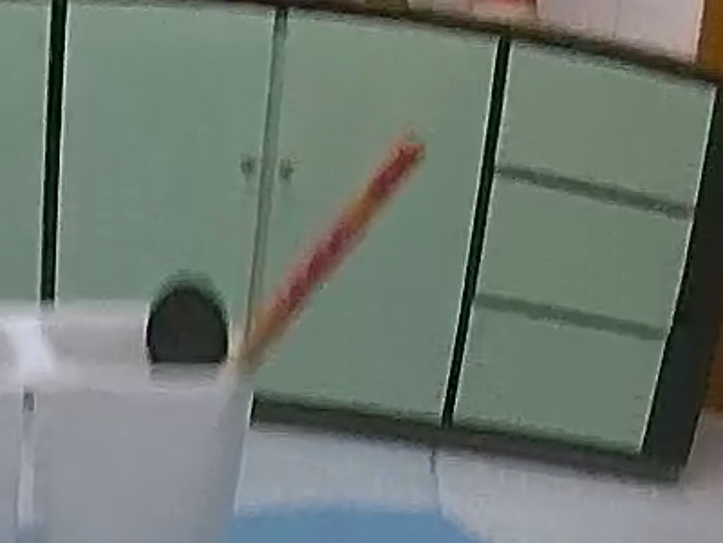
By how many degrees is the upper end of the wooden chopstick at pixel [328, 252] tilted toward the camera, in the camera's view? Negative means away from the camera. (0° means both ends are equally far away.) 17
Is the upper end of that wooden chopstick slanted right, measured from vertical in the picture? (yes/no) yes
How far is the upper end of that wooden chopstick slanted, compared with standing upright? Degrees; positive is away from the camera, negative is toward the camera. -7
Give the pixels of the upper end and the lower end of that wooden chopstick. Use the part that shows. [421, 140] and [236, 366]
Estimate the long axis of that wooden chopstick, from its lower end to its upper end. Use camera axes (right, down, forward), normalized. (0.61, -0.74, -0.28)
